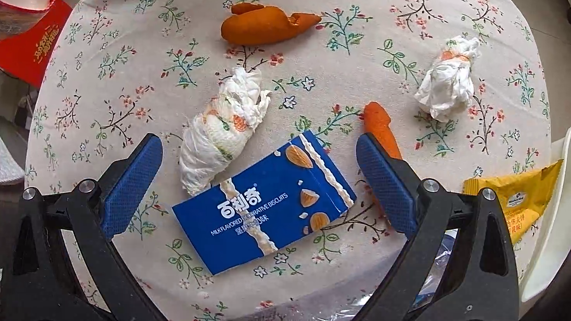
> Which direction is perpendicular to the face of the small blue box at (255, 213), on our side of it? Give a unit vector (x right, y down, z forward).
x=-0.09, y=-0.02, z=-1.00
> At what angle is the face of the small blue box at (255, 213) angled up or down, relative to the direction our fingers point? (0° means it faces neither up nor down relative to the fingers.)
38° up
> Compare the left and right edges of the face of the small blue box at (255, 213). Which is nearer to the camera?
right
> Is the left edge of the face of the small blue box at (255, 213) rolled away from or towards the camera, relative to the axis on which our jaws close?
away
